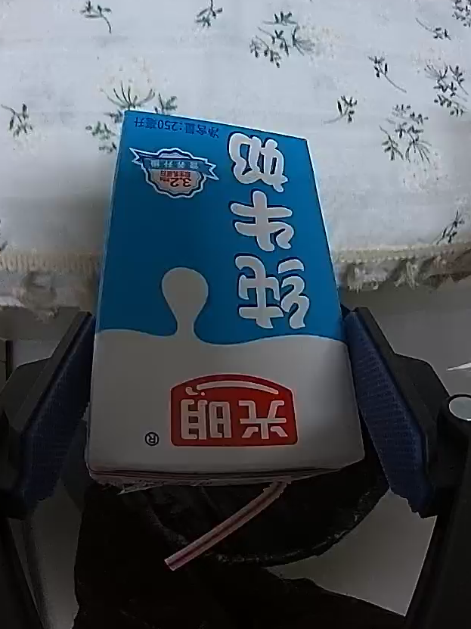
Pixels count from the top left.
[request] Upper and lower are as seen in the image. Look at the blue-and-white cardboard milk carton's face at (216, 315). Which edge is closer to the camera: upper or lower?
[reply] The lower edge.
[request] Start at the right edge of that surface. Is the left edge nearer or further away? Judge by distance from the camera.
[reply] Nearer.
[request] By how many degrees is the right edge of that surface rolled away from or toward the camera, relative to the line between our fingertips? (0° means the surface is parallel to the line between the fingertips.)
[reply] Away from the camera by 12 degrees.
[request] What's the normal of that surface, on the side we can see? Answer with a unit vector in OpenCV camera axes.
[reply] x=0.25, y=-0.40, z=-0.88
